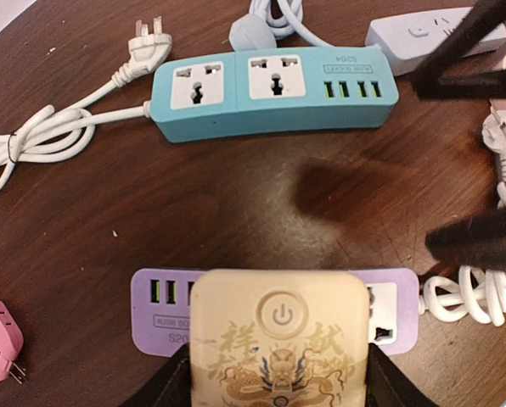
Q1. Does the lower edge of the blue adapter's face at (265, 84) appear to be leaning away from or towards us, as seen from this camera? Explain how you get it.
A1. Normal (right, down, forward): [-0.08, -0.21, -0.98]
Result: Towards

